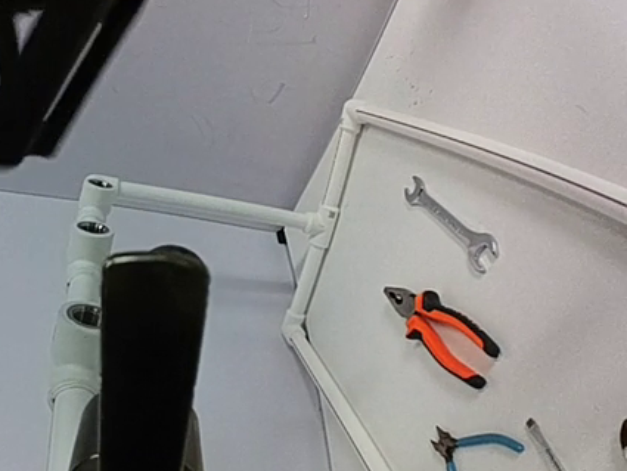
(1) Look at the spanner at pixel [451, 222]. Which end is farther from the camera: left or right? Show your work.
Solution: Ends: right [494, 260]; left [406, 186]
Axis, left to right (right, down, forward): x=0.34, y=0.45, z=-0.83
Result: left
